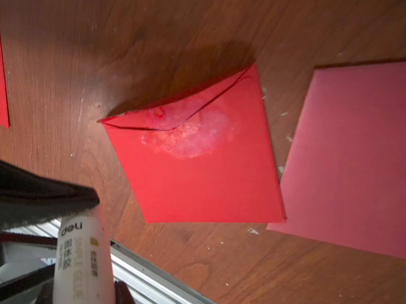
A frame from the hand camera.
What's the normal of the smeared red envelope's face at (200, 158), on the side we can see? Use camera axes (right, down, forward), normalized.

(-0.08, 0.48, -0.87)

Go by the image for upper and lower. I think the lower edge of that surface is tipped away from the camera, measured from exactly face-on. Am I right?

yes

